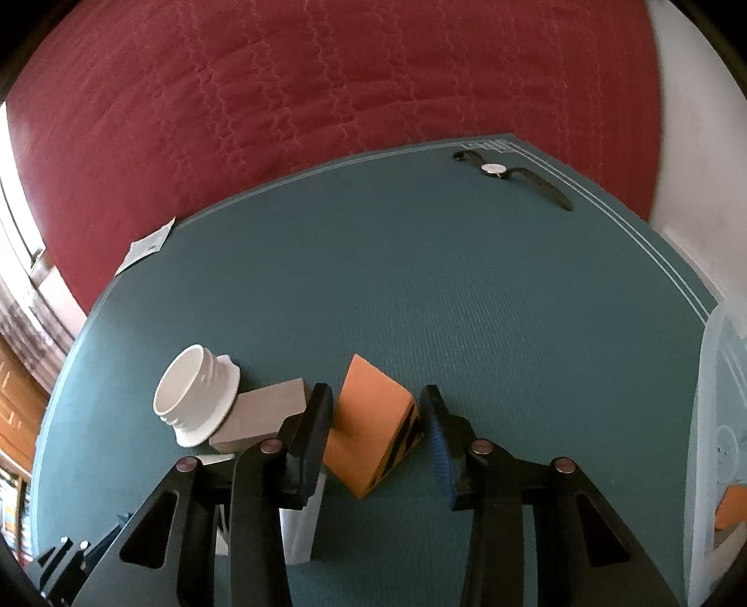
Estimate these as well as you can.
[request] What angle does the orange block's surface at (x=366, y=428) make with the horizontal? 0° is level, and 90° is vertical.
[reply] 40 deg
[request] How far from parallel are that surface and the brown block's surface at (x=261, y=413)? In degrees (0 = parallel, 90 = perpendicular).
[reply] 39 deg
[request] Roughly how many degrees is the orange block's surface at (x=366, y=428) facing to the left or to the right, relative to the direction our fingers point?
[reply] left by 37 deg
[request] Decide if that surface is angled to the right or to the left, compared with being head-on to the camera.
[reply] left
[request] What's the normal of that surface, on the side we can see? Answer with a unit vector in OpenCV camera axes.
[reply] x=-0.58, y=-0.12, z=-0.81
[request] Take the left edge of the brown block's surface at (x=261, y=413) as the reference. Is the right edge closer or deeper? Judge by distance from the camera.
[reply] closer
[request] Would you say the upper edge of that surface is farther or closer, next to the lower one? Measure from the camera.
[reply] farther
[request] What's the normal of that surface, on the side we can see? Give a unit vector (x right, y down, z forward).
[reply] x=-0.21, y=-0.67, z=-0.71
